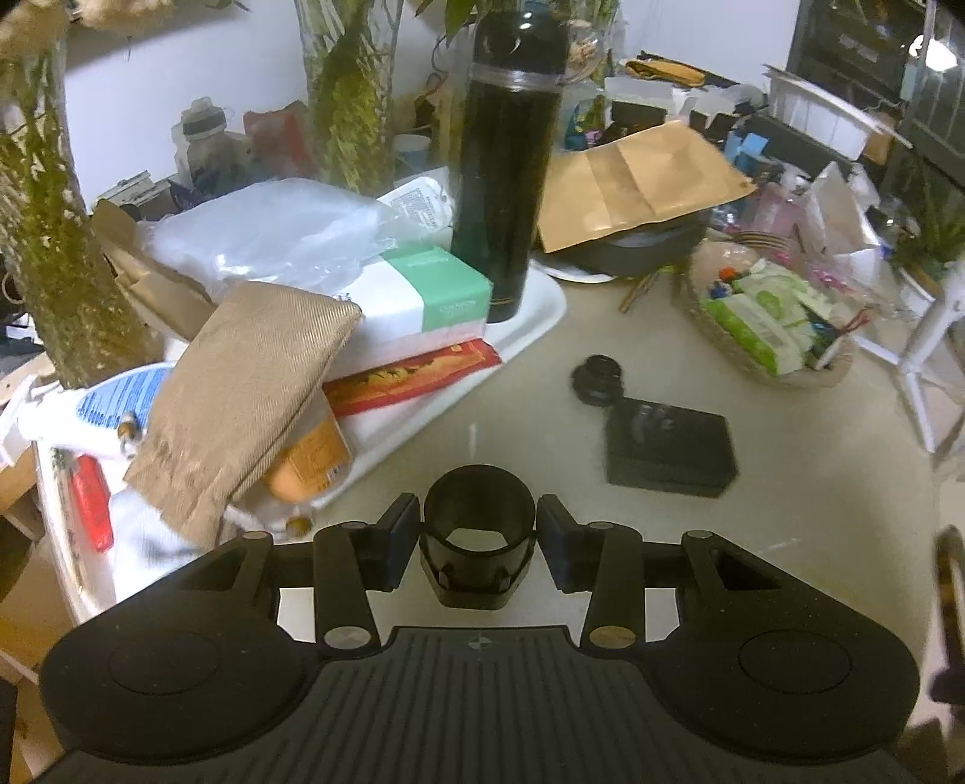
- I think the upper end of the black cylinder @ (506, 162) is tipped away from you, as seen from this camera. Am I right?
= No.
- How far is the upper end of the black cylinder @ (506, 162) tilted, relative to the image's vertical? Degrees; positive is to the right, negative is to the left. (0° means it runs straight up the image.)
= 6
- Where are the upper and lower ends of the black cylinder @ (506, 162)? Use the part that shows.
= (522, 6) and (490, 322)
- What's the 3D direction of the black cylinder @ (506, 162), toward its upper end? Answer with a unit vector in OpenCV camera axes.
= [0.07, -0.69, -0.72]
